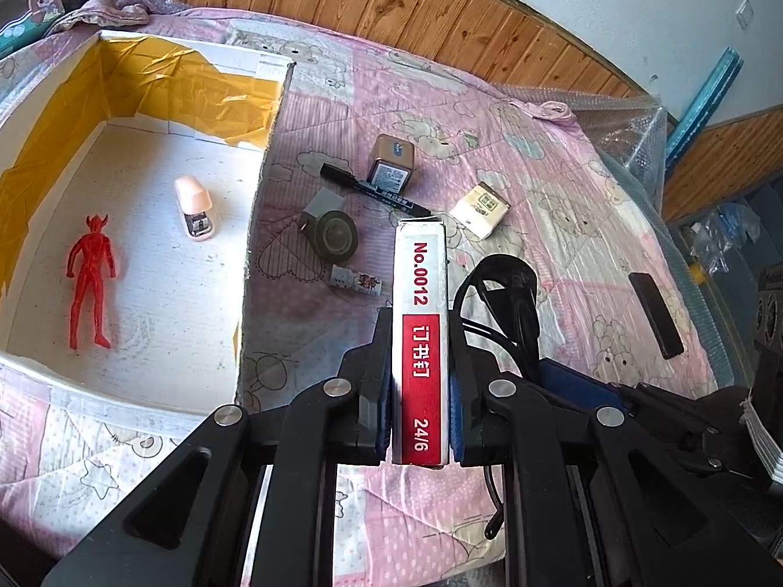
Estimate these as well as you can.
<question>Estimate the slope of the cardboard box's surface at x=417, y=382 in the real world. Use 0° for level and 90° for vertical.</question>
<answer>33 deg</answer>
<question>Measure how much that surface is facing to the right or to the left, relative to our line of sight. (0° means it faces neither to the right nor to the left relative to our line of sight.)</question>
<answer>to the left by 3 deg</answer>
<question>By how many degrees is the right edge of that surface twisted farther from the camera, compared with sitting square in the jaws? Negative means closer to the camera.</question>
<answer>-3</answer>
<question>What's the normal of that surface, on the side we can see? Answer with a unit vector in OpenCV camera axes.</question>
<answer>x=-0.12, y=-0.21, z=-0.97</answer>
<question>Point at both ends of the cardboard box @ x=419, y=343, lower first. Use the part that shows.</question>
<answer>x=420, y=466 and x=418, y=219</answer>
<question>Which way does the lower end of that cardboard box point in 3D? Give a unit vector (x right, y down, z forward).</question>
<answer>x=-0.02, y=0.97, z=-0.23</answer>
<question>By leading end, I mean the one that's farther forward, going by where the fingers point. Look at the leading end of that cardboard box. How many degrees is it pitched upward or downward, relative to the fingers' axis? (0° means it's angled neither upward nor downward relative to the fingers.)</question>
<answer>upward by 51 deg</answer>
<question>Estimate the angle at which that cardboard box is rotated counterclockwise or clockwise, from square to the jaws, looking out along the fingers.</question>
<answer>counterclockwise by 1 deg</answer>
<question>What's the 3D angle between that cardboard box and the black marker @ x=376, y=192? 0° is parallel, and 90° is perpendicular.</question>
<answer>74 deg</answer>
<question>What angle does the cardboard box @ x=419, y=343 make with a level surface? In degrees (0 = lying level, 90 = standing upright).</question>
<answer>16 deg</answer>
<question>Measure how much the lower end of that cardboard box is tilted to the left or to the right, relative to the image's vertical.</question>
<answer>0 deg</answer>
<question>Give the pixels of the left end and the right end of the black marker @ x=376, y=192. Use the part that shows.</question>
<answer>x=320, y=168 and x=431, y=217</answer>
